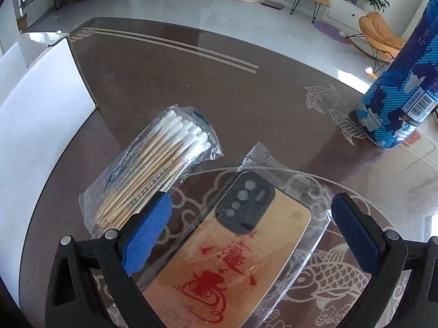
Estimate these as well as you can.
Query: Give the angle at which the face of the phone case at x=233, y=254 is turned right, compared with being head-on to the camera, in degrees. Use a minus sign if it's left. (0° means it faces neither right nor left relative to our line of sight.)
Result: 6
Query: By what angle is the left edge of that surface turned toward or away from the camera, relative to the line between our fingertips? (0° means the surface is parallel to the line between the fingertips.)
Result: 10° toward the camera.
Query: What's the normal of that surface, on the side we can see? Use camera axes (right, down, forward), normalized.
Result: x=0.04, y=-0.44, z=-0.90
